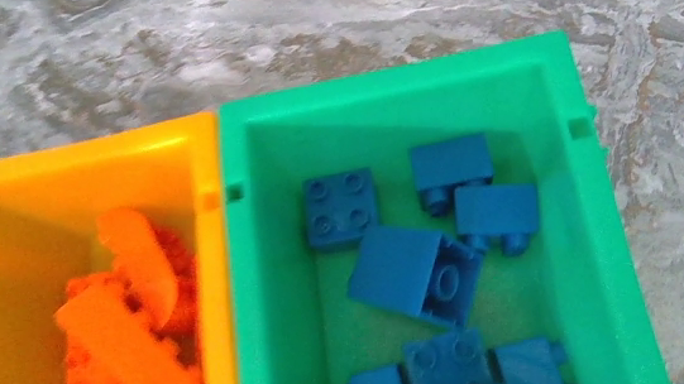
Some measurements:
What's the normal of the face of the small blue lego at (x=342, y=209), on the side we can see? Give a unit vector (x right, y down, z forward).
(-0.20, -0.23, -0.95)
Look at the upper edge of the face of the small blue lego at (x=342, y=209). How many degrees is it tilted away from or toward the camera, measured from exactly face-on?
12 degrees away
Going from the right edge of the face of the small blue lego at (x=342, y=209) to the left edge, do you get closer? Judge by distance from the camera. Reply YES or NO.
NO
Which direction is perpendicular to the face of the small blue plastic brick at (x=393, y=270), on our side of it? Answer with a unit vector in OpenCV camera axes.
(-0.59, -0.41, -0.70)
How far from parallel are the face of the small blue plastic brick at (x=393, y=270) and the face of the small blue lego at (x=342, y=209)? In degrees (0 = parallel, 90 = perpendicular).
29 degrees
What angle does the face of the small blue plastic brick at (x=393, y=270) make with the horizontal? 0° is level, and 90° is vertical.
26 degrees
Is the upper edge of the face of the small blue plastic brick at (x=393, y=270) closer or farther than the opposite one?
Farther
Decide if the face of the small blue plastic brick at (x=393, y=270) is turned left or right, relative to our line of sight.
Left
